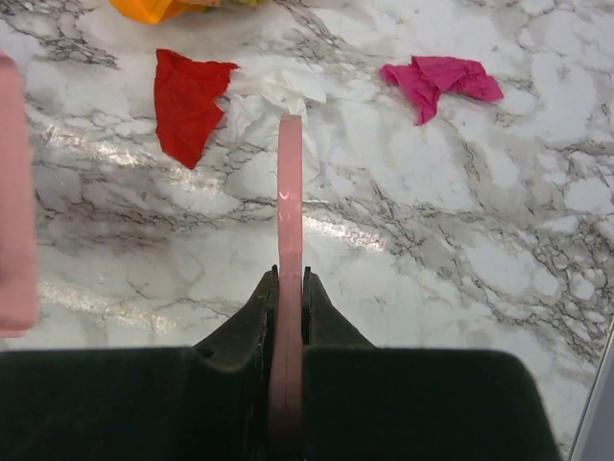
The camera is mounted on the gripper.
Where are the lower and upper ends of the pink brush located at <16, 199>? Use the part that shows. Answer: <19, 335> and <12, 55>
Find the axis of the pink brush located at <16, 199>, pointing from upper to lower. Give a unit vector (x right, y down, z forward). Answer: [-0.08, 0.99, 0.12]
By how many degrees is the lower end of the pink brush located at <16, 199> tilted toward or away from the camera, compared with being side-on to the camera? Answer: 5° away from the camera
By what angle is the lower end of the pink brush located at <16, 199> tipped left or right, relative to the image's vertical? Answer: 1° right
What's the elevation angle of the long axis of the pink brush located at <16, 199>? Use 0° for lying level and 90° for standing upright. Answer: 7°
